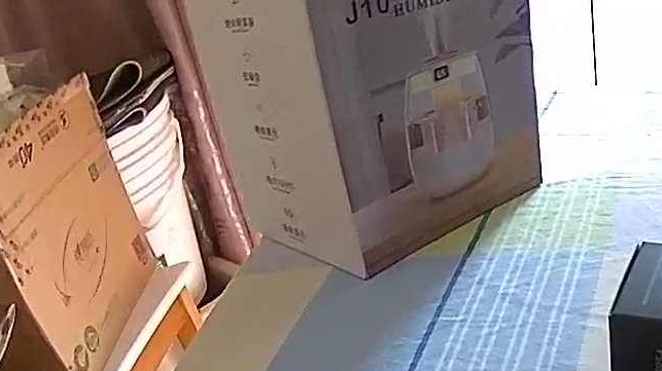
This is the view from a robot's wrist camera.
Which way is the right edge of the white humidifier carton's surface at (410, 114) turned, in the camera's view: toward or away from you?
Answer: away
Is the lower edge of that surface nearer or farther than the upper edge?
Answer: farther
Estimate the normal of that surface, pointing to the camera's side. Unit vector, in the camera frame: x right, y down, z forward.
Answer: (0.54, 0.20, -0.82)
